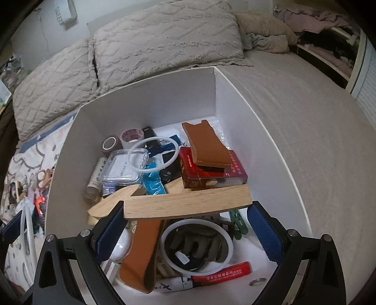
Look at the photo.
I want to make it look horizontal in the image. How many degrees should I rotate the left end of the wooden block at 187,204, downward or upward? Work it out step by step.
Ends: left 123,209; right 250,193
Result: Turn it 7 deg up
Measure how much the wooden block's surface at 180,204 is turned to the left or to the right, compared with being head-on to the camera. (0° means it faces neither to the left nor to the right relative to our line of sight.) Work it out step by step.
Normal (right, down, forward): [0.00, -0.60, -0.80]
Result: 3 deg left
